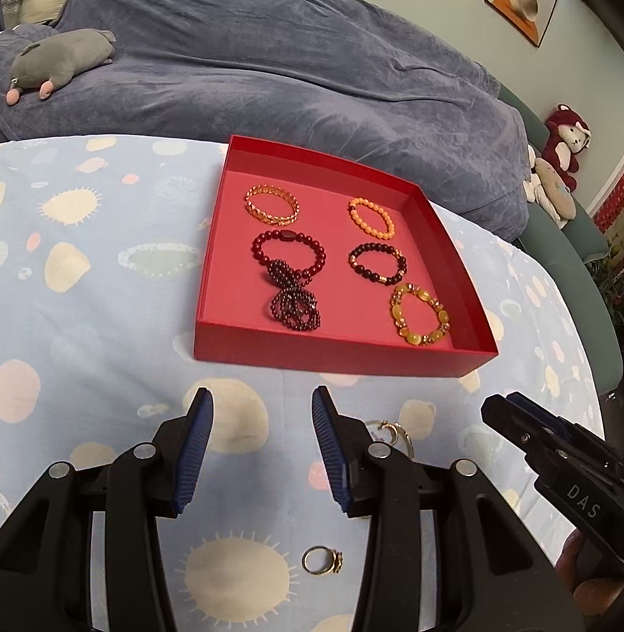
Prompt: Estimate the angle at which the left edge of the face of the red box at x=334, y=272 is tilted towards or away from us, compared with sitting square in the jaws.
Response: 11° towards

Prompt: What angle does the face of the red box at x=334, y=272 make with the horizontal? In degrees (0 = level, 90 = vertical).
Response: 1°

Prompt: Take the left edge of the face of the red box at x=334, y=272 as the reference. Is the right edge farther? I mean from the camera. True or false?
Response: True

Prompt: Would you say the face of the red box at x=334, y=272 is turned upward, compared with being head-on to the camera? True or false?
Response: True

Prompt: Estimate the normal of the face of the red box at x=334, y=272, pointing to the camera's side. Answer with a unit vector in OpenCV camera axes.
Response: [0.34, -0.52, -0.78]

